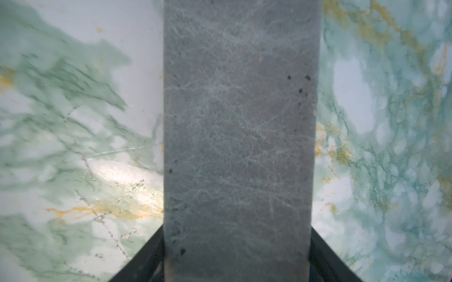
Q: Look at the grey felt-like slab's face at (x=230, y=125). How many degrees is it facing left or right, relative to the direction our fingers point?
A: Left by 1°.
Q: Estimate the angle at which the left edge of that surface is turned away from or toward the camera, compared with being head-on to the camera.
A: Away from the camera by 2°.
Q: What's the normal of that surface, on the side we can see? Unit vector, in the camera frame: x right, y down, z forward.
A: x=-0.06, y=0.17, z=-0.98
